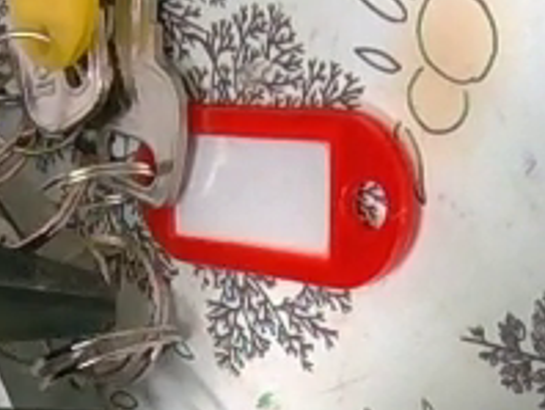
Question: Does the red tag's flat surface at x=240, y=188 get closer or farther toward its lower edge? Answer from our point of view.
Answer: farther

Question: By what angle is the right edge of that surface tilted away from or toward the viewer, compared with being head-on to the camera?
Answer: toward by 46 deg

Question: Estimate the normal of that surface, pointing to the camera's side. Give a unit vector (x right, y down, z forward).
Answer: (-0.70, 0.12, -0.71)

